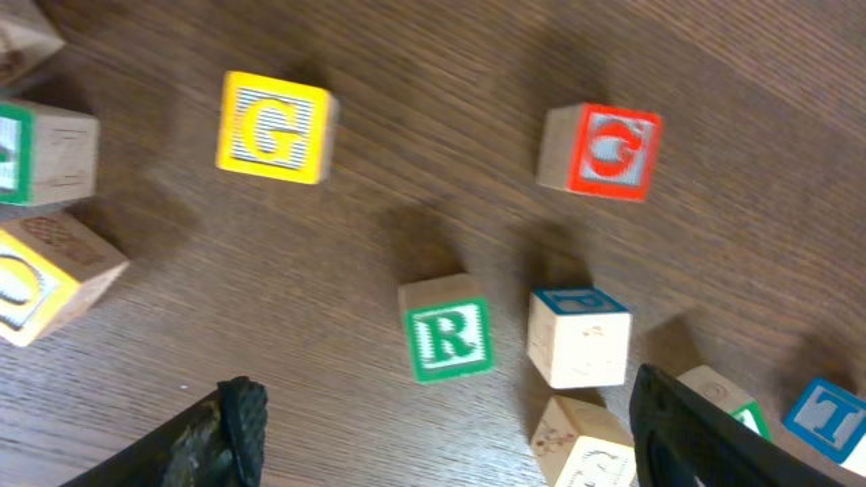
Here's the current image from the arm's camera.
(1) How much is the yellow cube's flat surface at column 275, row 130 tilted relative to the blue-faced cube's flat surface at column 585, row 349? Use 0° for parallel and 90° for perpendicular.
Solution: 1 deg
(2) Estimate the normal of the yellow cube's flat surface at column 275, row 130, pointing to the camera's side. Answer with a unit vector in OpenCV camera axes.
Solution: x=0.12, y=0.22, z=-0.97
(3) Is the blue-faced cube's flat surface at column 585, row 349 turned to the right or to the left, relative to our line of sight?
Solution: Right
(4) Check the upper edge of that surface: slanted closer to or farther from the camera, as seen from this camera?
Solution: Closer
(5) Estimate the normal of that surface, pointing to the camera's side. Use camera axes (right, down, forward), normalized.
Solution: x=0.11, y=0.21, z=-0.97
